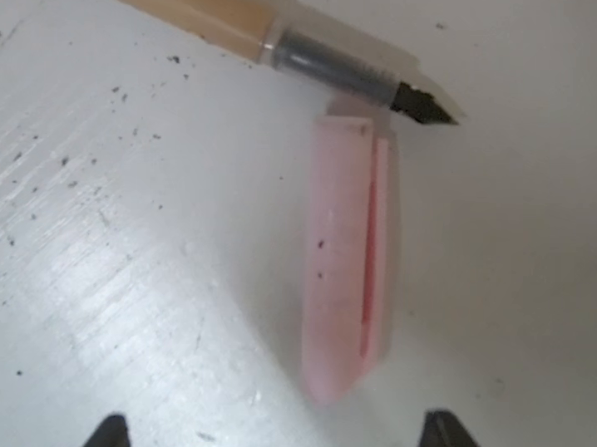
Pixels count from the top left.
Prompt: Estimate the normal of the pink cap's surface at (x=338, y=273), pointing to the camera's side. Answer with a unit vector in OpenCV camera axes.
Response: x=-0.07, y=0.21, z=-0.98

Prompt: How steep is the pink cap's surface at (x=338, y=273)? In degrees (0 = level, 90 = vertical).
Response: 2 degrees.

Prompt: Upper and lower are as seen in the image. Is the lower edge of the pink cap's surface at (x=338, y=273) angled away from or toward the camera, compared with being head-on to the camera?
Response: Away from the camera.

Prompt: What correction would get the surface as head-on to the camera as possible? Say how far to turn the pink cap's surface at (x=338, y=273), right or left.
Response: 0 degrees.

